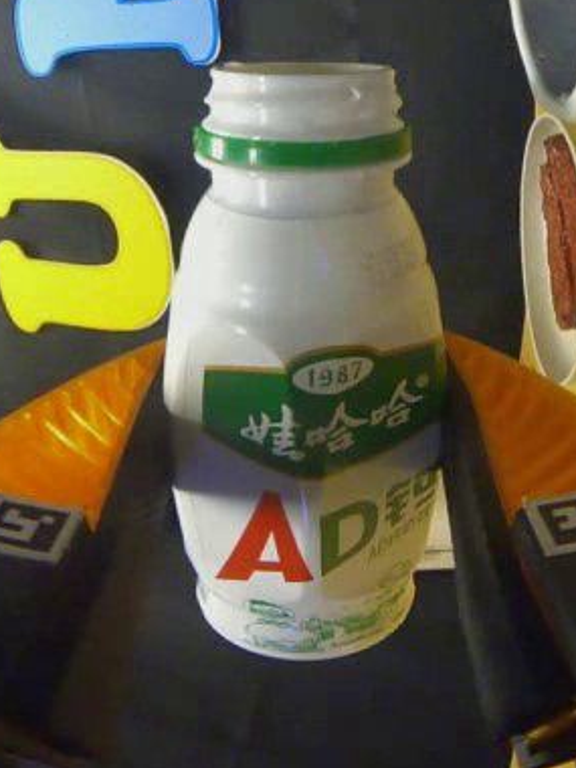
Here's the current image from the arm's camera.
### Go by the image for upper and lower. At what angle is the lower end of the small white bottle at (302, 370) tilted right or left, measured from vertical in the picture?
1 deg left

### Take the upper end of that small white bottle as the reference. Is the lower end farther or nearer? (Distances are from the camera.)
farther

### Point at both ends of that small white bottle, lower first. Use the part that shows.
(297, 661) and (309, 62)

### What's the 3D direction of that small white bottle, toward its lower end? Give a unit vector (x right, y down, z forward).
[-0.01, 0.91, 0.42]

